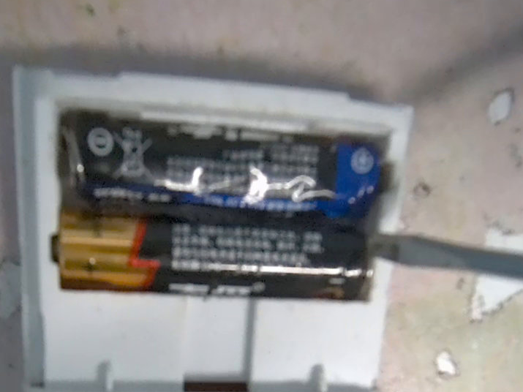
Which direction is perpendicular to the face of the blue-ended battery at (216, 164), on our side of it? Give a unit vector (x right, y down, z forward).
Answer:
x=0.28, y=-0.20, z=-0.94
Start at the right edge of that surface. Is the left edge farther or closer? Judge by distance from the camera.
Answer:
Closer.
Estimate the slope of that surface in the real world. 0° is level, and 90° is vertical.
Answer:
6 degrees.
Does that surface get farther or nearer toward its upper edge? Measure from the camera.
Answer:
Farther.
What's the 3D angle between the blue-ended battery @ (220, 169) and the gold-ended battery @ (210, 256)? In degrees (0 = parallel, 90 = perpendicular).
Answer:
2 degrees.
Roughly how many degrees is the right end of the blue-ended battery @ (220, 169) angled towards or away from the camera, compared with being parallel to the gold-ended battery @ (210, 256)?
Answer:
0 degrees.
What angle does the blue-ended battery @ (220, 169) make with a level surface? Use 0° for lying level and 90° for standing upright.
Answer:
0 degrees.
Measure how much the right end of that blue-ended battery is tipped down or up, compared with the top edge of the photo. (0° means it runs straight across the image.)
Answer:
5 degrees down.
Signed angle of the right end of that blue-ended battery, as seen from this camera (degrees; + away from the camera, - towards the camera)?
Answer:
12
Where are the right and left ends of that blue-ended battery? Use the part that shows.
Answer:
(382, 184) and (61, 153)
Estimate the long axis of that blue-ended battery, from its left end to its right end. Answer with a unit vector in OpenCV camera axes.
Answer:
x=0.96, y=0.10, z=0.27
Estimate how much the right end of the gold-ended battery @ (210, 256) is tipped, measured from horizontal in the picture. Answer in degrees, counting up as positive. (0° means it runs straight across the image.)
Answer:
-2
